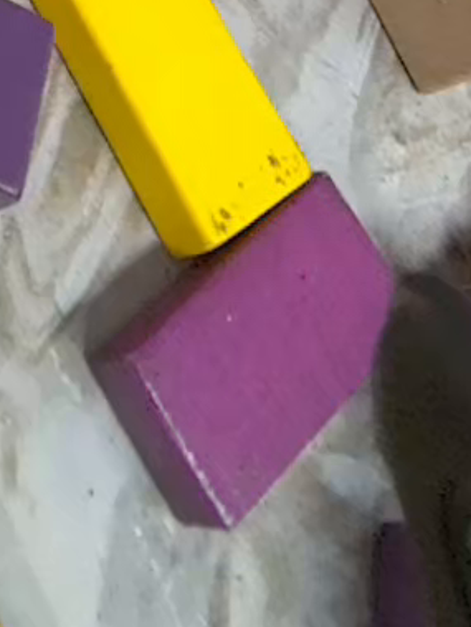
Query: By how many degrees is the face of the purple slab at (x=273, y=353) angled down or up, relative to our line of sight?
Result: Up by 8°
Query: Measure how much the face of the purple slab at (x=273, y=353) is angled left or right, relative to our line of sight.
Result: Right by 35°
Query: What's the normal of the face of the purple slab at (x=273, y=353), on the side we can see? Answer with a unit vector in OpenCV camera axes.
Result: [0.54, -0.13, -0.83]
